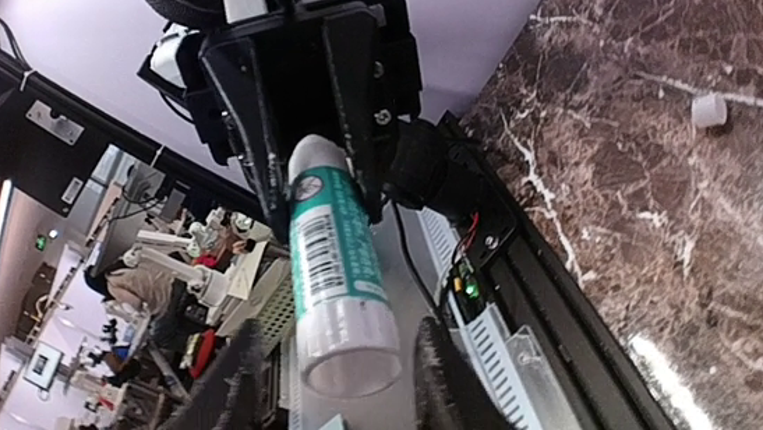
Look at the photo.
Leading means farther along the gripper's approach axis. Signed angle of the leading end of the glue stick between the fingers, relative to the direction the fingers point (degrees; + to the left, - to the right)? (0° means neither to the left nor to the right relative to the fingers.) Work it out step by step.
Ends: upper (316, 134); lower (353, 398)
Axis, lower to upper (right, down, forward): [-0.18, -0.67, 0.72]
Fingers: [-0.07, -0.64, 0.77]
Result: 6

